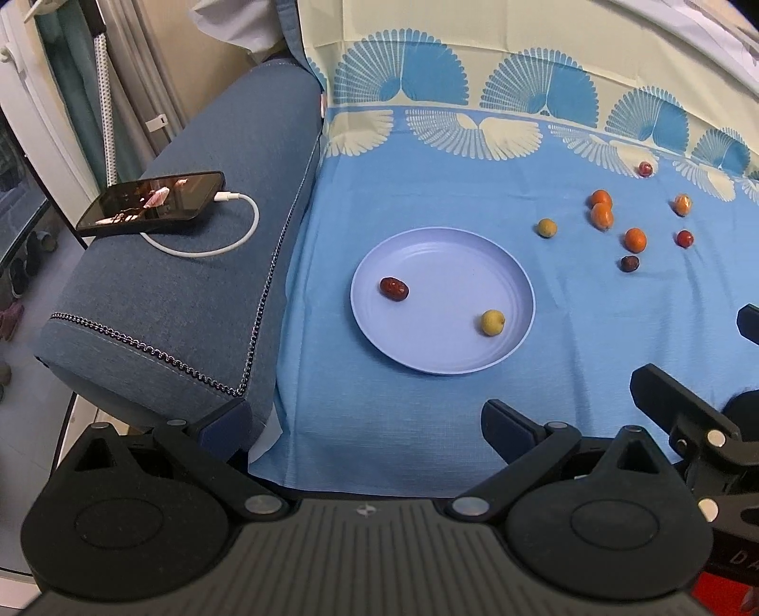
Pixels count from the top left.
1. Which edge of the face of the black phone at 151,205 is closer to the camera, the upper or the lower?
lower
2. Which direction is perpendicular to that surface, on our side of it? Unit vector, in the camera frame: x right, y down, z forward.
x=0.05, y=-0.60, z=-0.80
